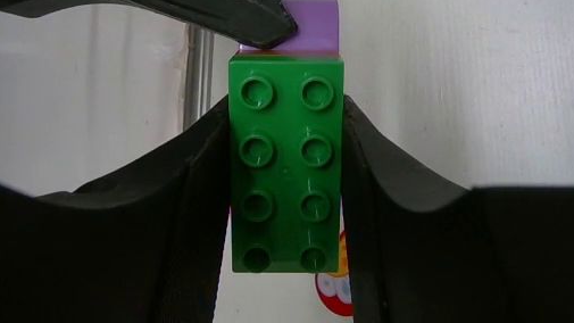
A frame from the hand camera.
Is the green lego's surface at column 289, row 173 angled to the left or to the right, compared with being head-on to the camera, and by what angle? 5° left
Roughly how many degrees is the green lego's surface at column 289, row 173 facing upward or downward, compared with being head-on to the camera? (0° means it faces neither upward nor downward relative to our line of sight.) 23° down
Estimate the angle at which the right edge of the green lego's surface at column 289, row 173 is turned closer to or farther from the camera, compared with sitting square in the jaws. 2° closer
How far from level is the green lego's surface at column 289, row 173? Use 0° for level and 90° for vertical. 35°
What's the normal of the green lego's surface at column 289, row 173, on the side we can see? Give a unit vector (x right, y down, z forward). [-0.09, 0.37, -0.93]
